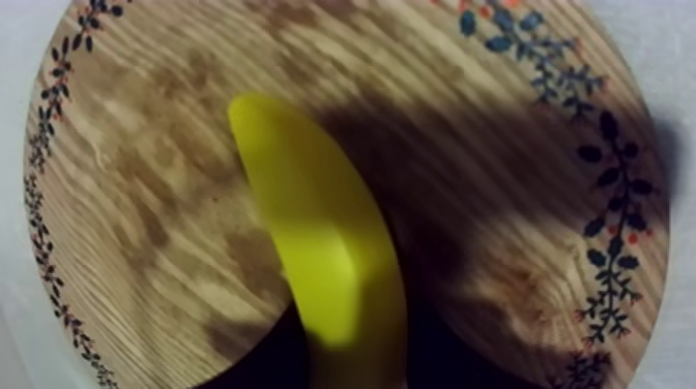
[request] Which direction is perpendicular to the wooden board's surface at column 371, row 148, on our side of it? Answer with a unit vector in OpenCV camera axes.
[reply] x=-0.31, y=0.28, z=-0.91
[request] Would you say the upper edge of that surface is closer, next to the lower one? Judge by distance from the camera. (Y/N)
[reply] Y
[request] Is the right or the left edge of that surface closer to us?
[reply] Right
